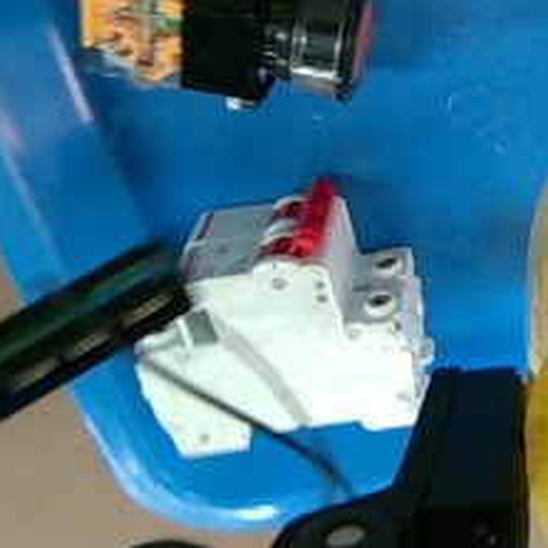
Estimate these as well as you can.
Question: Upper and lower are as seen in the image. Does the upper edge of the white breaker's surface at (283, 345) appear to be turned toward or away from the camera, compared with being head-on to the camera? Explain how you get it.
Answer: Normal (right, down, forward): (-0.17, 0.62, -0.77)
Result: toward

